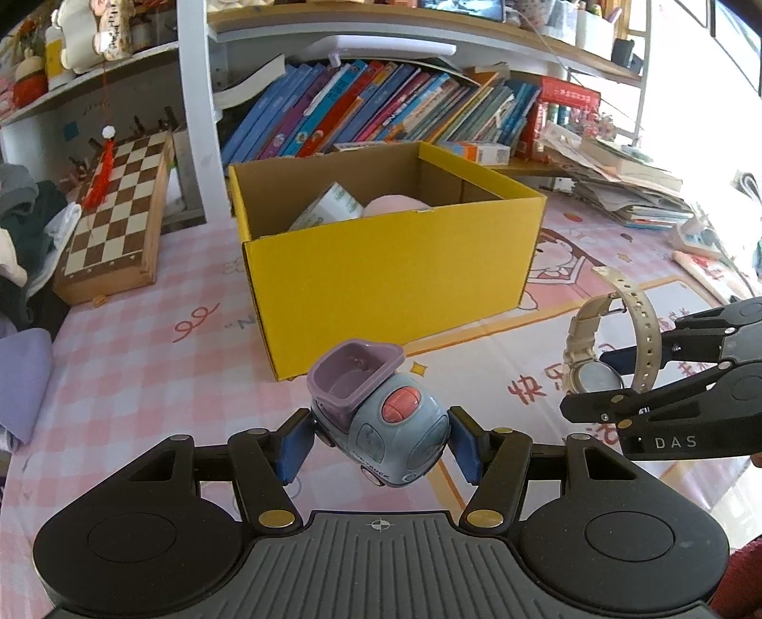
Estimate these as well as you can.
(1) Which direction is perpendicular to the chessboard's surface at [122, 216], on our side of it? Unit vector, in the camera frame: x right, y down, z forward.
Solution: (0.14, -0.46, -0.88)
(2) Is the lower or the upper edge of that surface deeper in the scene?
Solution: Upper.
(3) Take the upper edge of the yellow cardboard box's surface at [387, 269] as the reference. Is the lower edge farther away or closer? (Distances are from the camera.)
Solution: Farther away.
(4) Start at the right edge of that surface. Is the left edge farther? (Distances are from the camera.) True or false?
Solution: False.
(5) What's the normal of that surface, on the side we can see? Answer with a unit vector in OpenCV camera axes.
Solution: (0.41, 0.58, -0.70)
